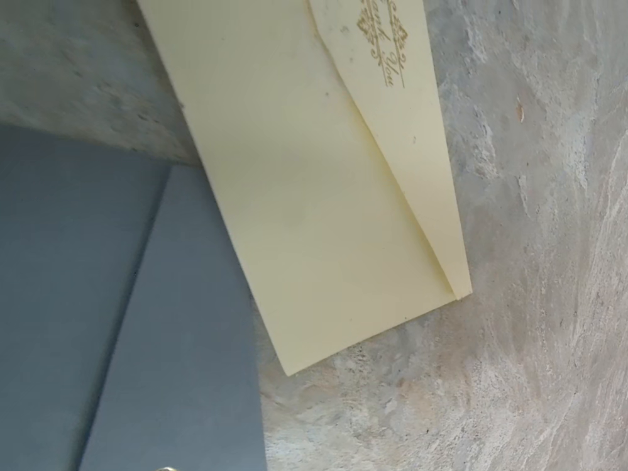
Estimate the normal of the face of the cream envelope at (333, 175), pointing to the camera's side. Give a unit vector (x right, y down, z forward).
[0.50, 0.03, -0.87]
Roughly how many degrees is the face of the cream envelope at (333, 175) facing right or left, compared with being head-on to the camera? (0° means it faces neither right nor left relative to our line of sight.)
32° right
